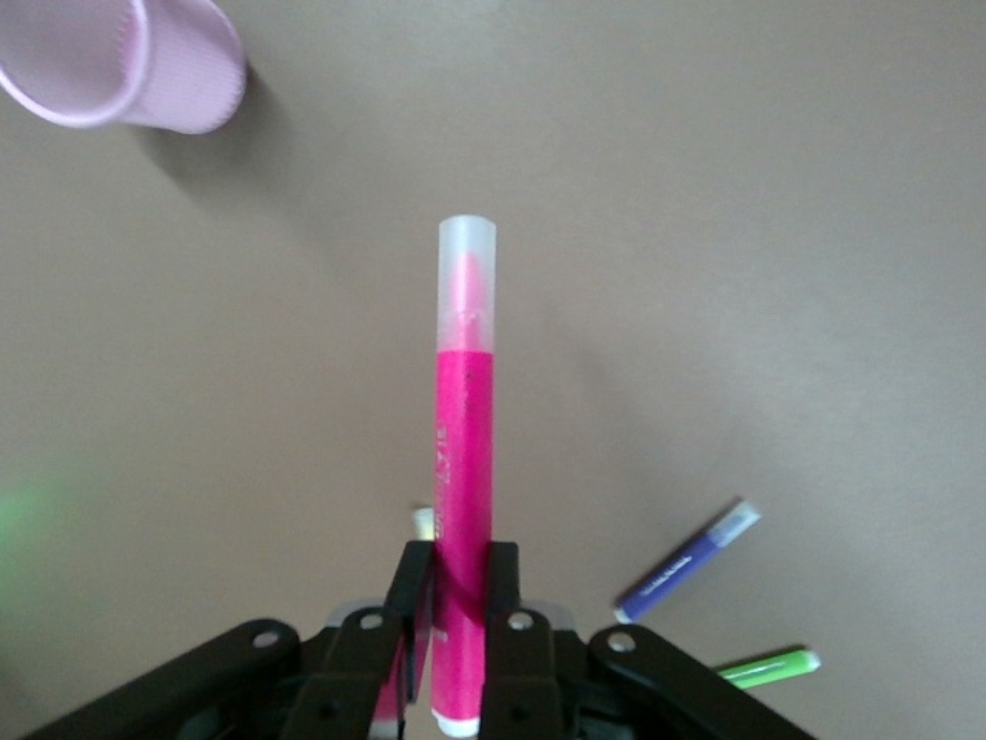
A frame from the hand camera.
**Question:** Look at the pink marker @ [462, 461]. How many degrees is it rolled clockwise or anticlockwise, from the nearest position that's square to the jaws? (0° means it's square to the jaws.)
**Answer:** clockwise by 1°

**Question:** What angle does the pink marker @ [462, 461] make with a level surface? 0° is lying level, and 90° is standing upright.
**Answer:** 26°

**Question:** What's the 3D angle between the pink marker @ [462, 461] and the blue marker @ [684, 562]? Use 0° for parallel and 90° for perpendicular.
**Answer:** 50°

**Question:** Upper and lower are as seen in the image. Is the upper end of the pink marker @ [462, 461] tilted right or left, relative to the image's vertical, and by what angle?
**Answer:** right by 1°

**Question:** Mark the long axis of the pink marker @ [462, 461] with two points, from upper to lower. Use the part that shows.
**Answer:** [465, 216] and [459, 736]

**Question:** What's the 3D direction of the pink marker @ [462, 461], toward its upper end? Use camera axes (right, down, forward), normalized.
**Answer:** x=0.01, y=-0.99, z=0.15

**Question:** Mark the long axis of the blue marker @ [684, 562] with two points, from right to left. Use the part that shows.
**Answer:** [754, 507] and [615, 617]

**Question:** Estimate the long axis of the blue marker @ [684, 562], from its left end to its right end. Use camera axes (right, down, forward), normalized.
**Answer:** x=0.66, y=-0.69, z=-0.30

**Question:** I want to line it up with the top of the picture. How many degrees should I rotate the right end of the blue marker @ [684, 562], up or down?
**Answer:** turn it down by 38°

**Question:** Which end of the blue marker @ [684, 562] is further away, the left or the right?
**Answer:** the left end

